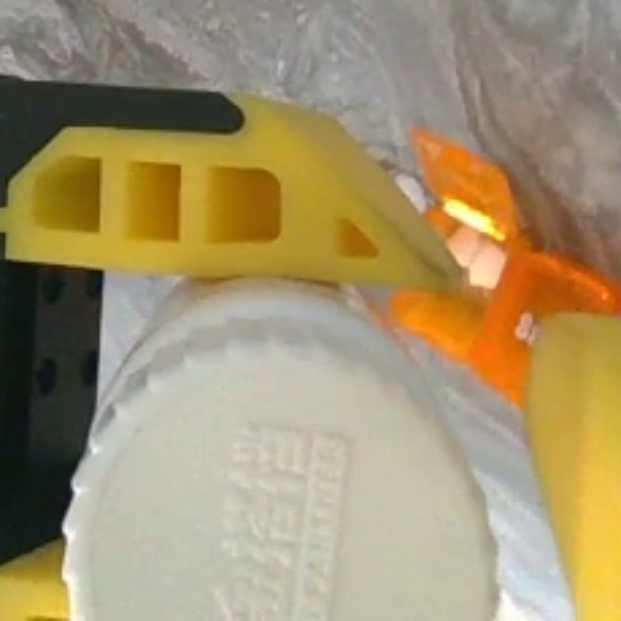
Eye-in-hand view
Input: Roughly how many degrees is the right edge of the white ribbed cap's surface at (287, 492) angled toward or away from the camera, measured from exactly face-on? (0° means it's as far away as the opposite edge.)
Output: 0 deg.
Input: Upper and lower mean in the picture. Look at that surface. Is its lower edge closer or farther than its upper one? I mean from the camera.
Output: Farther.
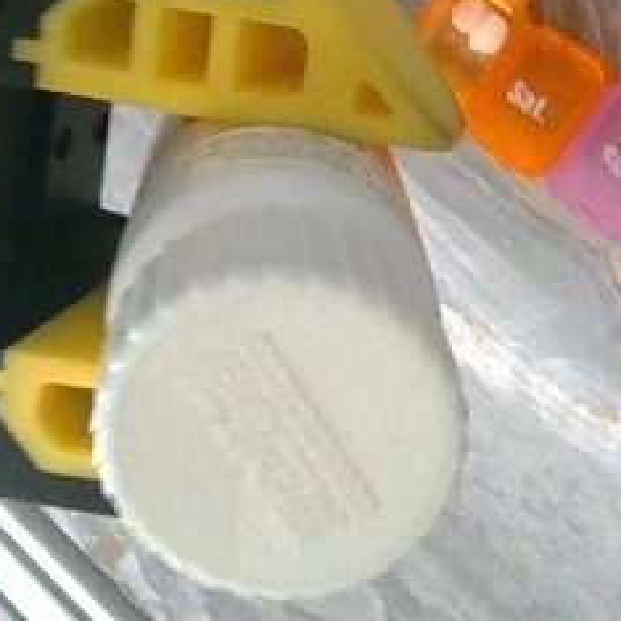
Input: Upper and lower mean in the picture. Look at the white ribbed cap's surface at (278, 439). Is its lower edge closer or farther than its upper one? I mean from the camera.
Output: Farther.
